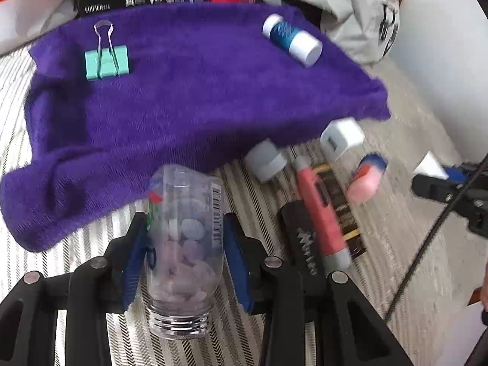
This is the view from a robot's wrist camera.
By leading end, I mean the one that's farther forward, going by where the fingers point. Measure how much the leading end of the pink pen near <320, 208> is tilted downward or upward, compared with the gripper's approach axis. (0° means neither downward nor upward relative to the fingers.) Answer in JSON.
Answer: {"direction": "up", "degrees": 41}
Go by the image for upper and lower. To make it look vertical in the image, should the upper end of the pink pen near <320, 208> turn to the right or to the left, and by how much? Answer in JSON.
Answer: {"turn": "right", "degrees": 22}
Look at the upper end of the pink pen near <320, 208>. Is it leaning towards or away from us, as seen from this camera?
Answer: Away.
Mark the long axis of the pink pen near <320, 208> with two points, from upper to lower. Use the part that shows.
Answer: <292, 147> and <341, 272>
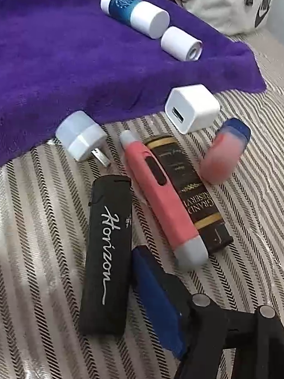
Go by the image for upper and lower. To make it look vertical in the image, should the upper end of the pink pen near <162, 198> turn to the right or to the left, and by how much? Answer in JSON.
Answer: {"turn": "right", "degrees": 29}
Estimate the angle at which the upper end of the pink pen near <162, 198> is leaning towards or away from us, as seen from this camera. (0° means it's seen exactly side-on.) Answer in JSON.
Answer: {"direction": "away", "degrees": 18}
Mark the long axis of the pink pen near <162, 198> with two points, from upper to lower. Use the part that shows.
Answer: <122, 131> and <197, 267>
